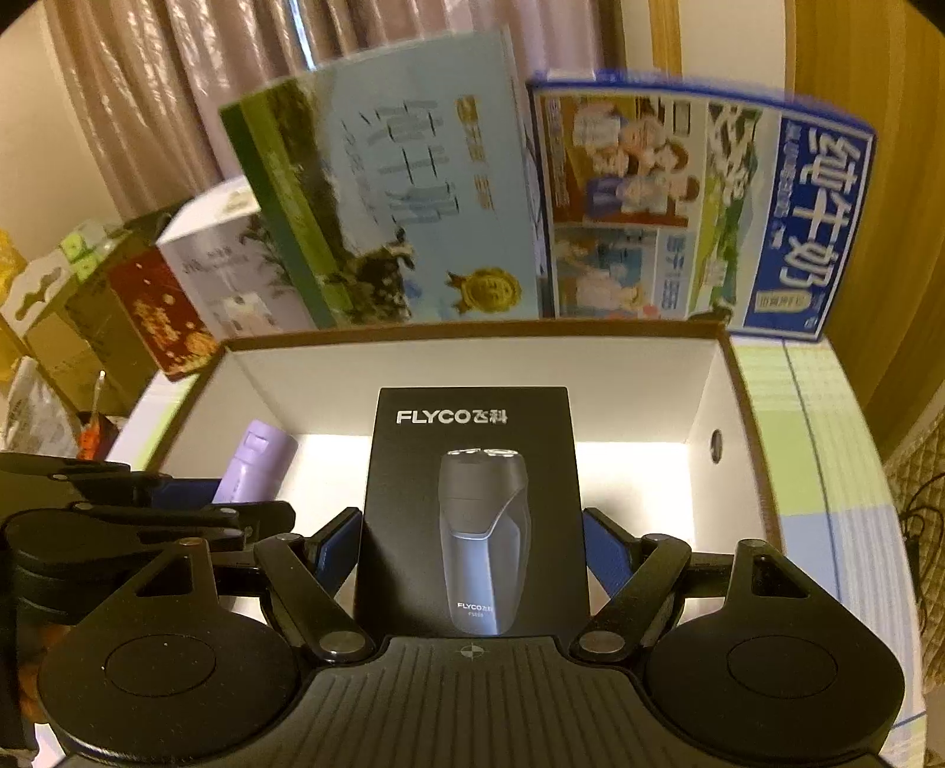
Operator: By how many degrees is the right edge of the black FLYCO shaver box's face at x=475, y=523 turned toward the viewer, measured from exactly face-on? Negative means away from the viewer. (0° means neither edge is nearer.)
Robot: 1
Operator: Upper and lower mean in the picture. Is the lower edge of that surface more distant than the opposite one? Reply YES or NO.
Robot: NO
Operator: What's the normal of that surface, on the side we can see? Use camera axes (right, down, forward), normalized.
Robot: x=-0.03, y=-0.59, z=-0.81
